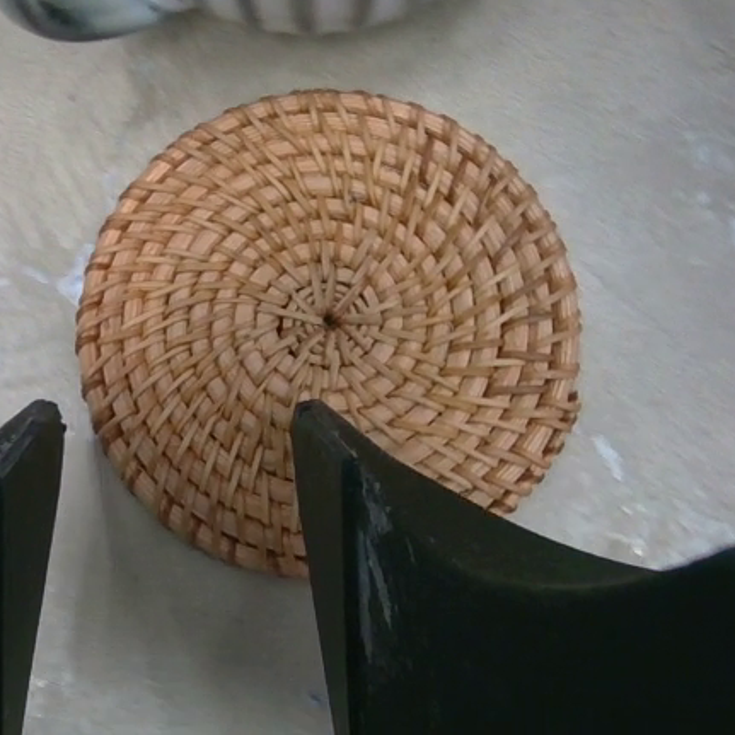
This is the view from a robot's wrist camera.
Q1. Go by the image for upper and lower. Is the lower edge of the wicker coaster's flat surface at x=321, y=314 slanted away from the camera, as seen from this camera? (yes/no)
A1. No

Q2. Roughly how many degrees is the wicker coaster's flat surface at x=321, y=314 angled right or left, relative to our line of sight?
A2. 3° right

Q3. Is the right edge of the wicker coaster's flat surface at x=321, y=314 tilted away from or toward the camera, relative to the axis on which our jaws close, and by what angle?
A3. 7° toward

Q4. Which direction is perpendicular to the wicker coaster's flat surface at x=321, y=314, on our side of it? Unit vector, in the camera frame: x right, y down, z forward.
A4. [0.12, -0.13, -0.98]

